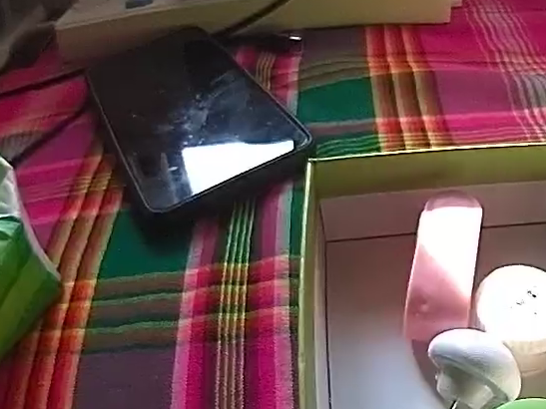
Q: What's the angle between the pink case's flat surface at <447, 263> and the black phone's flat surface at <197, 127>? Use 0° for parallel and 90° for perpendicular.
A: 11 degrees.
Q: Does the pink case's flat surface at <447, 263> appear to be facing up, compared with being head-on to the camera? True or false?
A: True.
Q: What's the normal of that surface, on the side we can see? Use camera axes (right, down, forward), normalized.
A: [-0.16, -0.62, -0.77]
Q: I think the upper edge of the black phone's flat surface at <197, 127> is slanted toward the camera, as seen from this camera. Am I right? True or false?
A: False.
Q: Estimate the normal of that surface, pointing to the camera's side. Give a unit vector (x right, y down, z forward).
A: [-0.17, -0.75, -0.64]
